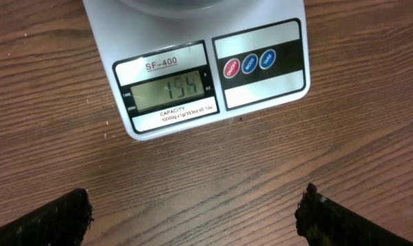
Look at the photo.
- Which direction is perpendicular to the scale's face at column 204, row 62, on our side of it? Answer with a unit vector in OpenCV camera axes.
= (0.16, 0.27, -0.95)
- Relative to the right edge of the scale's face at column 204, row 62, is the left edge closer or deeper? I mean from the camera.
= closer
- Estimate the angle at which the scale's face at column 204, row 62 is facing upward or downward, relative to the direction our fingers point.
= 10° upward
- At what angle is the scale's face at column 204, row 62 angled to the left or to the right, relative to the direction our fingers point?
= 8° to the right
